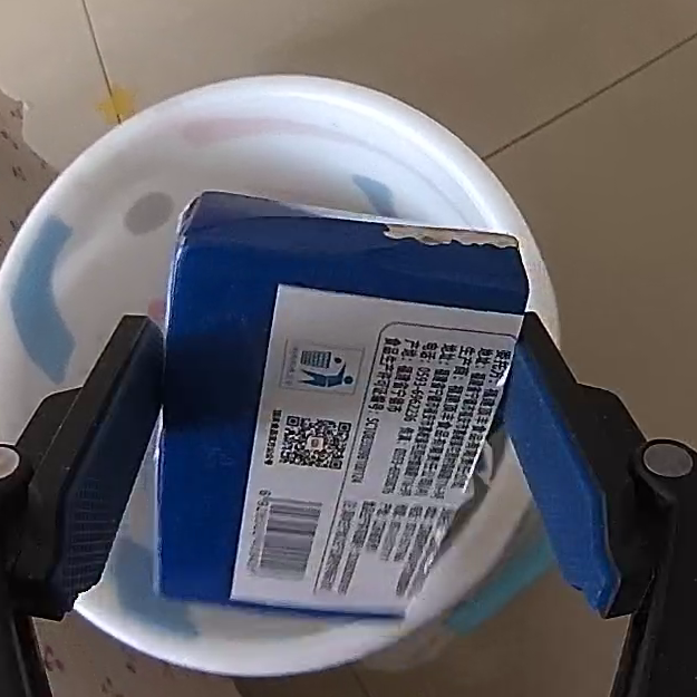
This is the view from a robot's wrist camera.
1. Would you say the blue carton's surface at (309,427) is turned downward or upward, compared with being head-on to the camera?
down
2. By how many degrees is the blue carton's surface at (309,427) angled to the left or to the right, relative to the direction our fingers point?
left by 2 degrees
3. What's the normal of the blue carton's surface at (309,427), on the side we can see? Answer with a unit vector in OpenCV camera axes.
x=-0.01, y=0.43, z=-0.90
